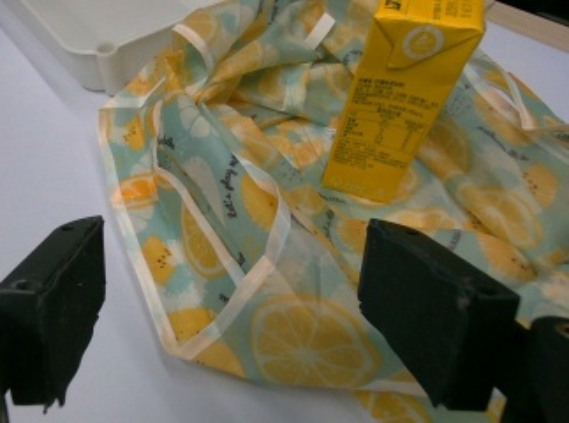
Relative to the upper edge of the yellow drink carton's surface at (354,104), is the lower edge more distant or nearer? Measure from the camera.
More distant
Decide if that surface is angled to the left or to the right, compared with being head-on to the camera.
Left
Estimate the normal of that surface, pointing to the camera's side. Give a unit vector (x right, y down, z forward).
x=-0.26, y=0.73, z=-0.63
